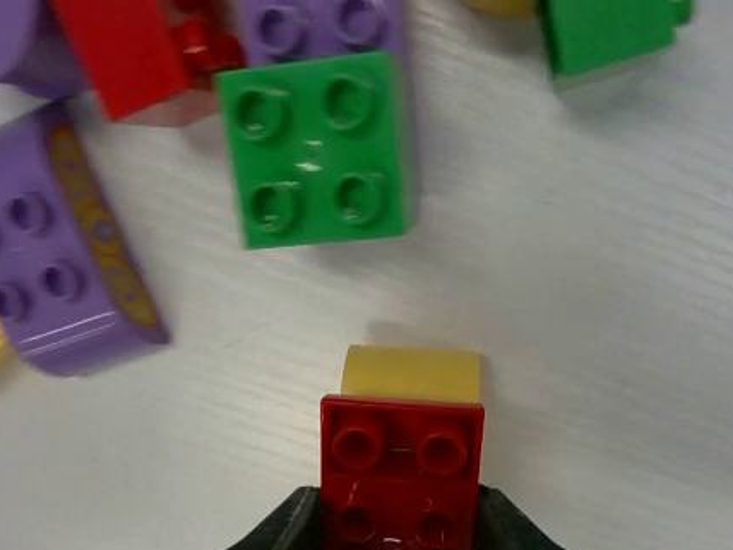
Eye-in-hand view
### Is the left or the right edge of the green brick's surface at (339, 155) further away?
left

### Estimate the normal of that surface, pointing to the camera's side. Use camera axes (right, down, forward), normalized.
(-0.14, 0.16, -0.98)

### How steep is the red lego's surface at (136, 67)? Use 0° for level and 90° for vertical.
3°

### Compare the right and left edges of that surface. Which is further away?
left

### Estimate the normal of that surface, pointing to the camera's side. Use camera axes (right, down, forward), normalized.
(-0.20, 0.20, -0.96)

